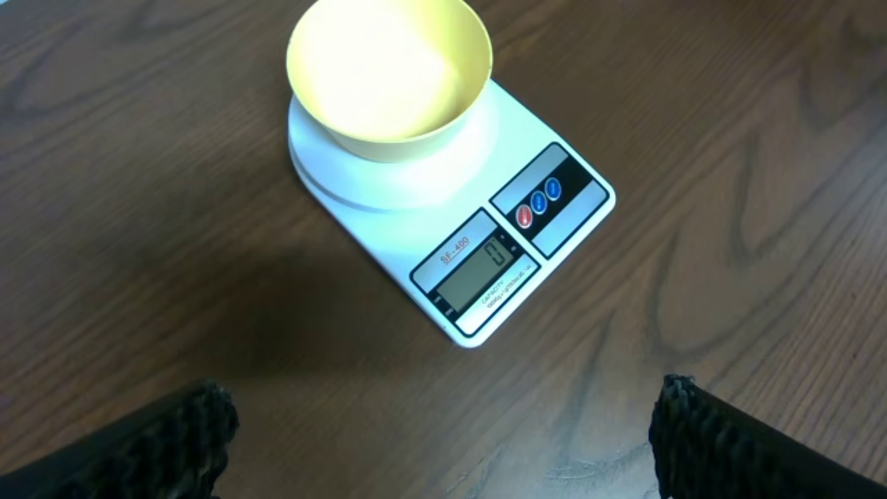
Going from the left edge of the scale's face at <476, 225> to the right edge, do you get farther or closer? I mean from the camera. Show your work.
Normal (right, down, forward): x=0.09, y=-0.25, z=-0.96
Result: Farther.
